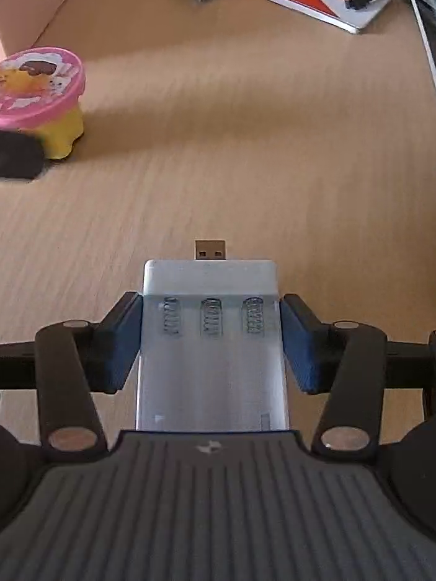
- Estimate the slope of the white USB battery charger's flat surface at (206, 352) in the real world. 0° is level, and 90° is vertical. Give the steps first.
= Normal (right, down, forward): x=0.06, y=-0.45, z=-0.89
Up: x=0.02, y=-0.43, z=-0.90
Result: 3°.
